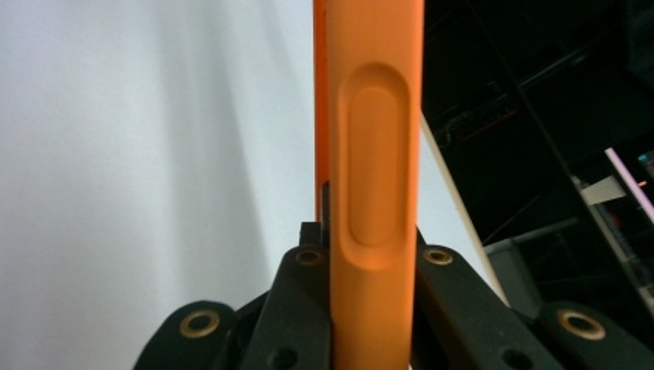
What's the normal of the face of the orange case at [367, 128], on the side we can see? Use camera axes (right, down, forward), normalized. [-0.06, 0.24, -0.97]
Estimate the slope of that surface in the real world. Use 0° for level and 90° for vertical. 66 degrees
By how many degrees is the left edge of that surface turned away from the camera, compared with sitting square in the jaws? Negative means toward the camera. 4
